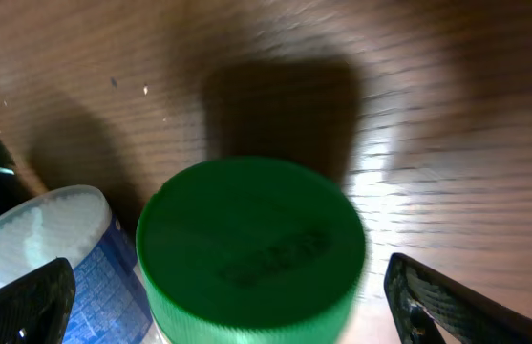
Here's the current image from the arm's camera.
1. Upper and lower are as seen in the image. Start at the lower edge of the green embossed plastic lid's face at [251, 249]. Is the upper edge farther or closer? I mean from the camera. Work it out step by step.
Normal (right, down, forward): x=0.03, y=-0.69, z=-0.72
Result: farther
